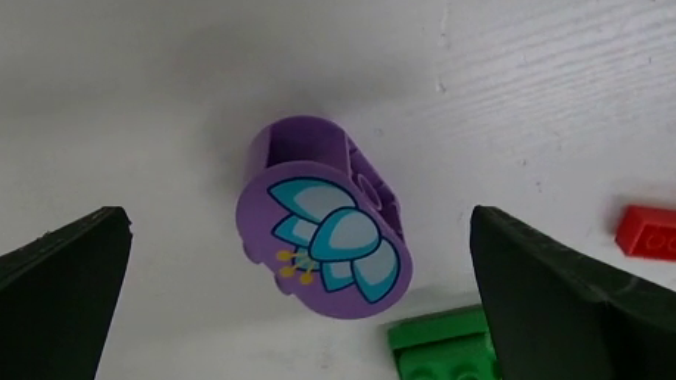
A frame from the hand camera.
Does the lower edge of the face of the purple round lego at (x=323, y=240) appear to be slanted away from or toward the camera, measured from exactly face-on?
Away from the camera.
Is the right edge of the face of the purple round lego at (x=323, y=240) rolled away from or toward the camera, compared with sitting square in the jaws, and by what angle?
1° toward the camera.
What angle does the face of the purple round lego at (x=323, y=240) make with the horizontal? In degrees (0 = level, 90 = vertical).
1°.
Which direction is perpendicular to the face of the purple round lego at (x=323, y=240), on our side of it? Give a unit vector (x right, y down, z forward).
(0.01, 0.52, -0.85)
